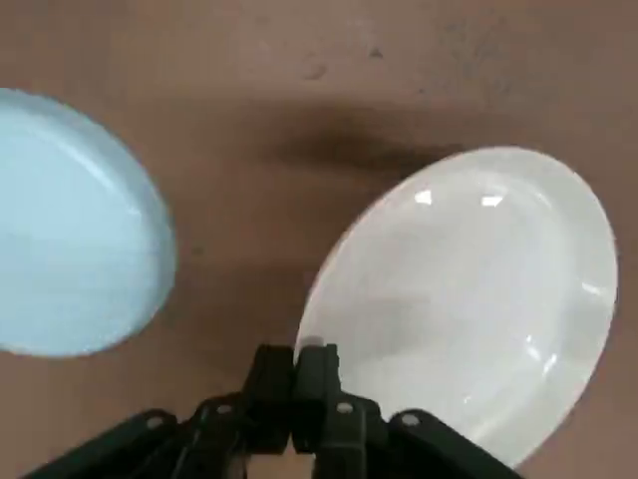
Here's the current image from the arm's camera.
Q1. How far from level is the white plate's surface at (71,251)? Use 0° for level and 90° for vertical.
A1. 1°.

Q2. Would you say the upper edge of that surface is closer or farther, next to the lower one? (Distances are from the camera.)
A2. Closer.

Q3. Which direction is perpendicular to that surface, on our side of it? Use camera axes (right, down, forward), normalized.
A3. (0.00, 0.40, -0.92)

